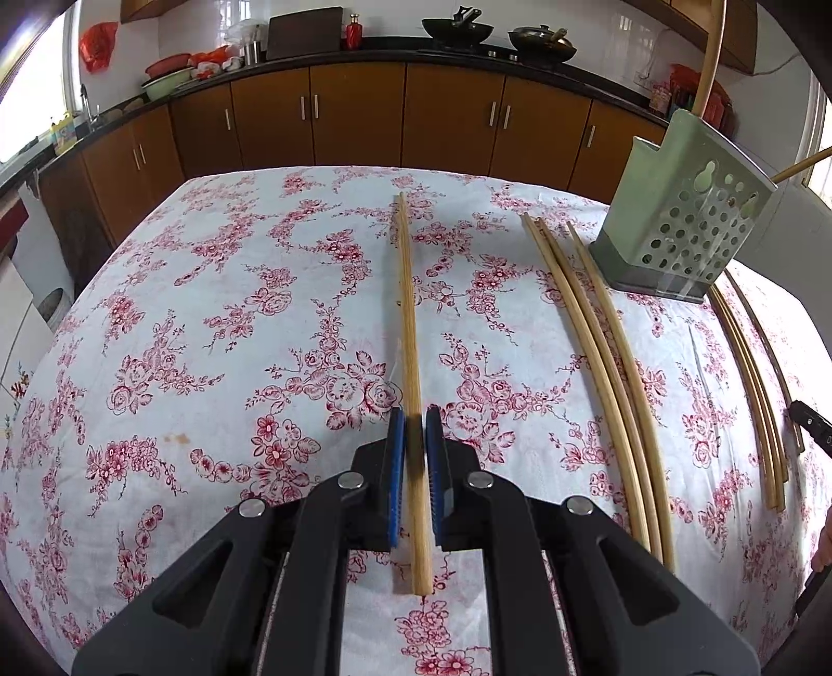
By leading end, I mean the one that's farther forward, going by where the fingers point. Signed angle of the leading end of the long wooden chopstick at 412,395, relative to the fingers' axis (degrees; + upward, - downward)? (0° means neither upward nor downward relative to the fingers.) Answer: 36
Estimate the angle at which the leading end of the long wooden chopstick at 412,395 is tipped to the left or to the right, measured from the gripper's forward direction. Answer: 3° to the left.
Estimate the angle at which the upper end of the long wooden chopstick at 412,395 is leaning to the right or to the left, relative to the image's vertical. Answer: 3° to the left.
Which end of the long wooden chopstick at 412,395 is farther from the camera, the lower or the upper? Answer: The upper end.
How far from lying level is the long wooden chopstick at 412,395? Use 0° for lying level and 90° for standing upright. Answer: 0°.
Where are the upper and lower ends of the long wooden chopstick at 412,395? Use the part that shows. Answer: 402,192 and 423,596
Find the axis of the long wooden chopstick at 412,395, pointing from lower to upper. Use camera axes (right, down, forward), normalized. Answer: (-0.05, -0.78, 0.62)
